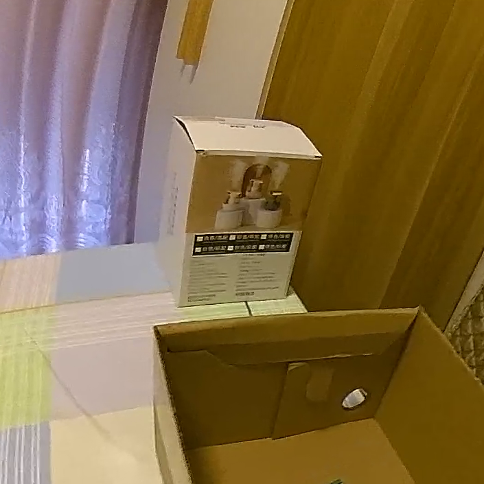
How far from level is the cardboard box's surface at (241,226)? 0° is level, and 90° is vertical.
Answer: 89°.
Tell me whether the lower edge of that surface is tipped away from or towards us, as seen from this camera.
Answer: Away from us.
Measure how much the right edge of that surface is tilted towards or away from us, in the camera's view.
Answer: 18° away from us.
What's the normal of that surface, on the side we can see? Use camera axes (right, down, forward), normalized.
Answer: (0.28, 0.48, -0.83)
